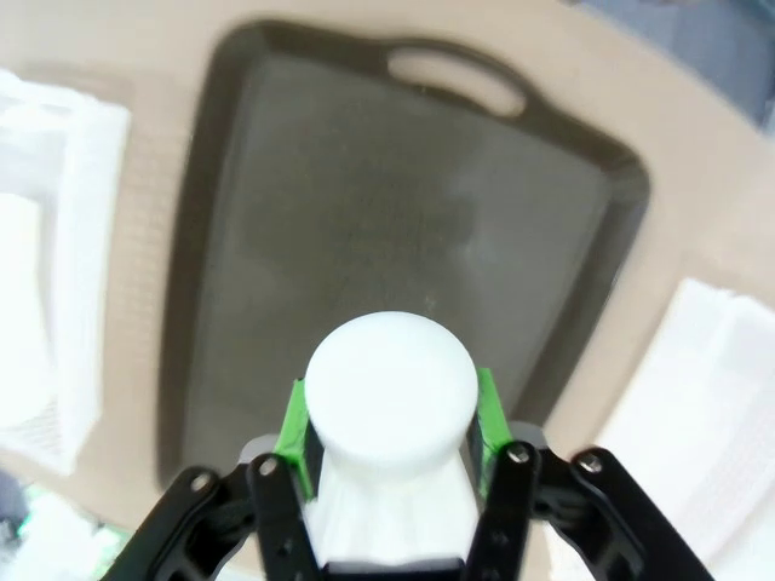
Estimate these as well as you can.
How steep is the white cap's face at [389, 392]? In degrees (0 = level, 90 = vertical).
60°

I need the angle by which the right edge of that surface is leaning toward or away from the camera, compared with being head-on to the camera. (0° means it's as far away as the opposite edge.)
1° away

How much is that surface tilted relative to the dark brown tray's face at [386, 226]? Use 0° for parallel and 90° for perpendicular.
61°

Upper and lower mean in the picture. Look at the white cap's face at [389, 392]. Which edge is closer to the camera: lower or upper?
lower

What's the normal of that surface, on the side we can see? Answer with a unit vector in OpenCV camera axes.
[0.02, -0.64, -0.77]

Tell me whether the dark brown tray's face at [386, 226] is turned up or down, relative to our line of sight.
down

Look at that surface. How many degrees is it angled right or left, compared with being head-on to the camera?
2° right

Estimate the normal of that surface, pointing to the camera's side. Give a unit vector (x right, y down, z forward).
[0.03, 0.35, -0.93]

